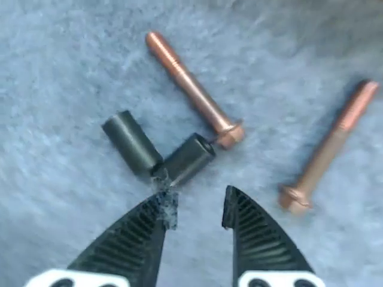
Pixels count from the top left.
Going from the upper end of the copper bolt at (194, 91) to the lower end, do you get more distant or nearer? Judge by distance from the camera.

Nearer.

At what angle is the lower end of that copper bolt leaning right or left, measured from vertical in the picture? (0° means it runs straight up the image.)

38 deg right.

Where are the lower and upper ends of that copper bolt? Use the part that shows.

(236, 144) and (148, 33)

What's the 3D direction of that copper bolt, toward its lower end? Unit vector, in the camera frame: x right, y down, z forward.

x=0.60, y=0.79, z=-0.13

